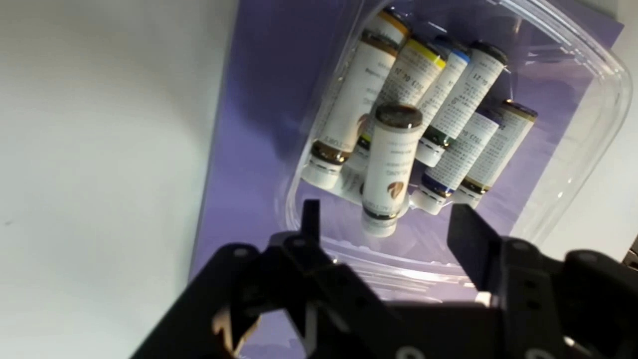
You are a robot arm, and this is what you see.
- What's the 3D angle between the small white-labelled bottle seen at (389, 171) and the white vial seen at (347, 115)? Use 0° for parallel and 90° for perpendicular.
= 23°.
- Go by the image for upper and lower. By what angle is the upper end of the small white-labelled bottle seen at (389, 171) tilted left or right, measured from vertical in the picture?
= 11° right.
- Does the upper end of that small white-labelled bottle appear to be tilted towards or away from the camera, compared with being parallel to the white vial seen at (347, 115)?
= Towards the camera.
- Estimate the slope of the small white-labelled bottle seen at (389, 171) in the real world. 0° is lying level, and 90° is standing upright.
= 8°.
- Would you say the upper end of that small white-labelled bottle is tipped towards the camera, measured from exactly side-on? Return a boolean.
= True
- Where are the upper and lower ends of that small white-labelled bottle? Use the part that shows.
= (402, 104) and (377, 236)
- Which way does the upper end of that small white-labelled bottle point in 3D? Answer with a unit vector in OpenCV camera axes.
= x=0.05, y=-0.83, z=-0.56
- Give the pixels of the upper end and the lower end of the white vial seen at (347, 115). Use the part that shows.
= (383, 38) and (315, 185)
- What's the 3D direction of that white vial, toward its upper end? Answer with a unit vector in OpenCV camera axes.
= x=0.39, y=-0.85, z=-0.35
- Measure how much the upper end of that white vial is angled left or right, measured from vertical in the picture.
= 25° right.
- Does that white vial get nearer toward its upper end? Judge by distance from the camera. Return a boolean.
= True
